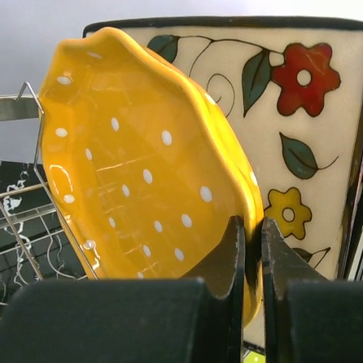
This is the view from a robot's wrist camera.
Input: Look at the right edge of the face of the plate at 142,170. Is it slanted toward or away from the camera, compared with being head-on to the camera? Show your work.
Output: Normal (right, down, forward): (-0.68, 0.22, -0.69)
Result: toward
